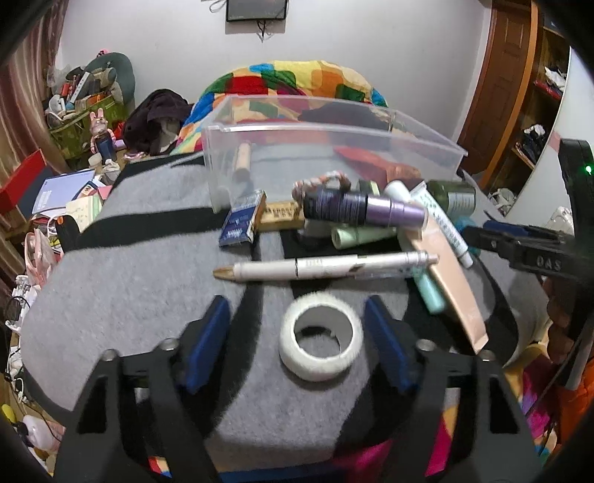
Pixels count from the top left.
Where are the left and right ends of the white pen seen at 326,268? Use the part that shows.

212,272 and 438,259

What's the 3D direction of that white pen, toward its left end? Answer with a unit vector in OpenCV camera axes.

x=-1.00, y=0.05, z=0.05

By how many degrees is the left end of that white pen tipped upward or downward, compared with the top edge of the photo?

down by 3 deg

